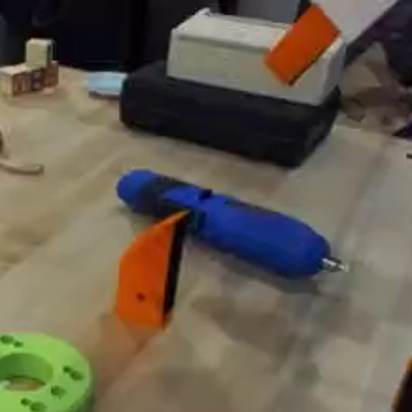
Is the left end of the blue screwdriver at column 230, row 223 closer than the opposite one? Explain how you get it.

Ends: left column 120, row 177; right column 345, row 272
Axis, right to left (right, down, forward): x=-0.80, y=-0.35, z=0.48
Result: No

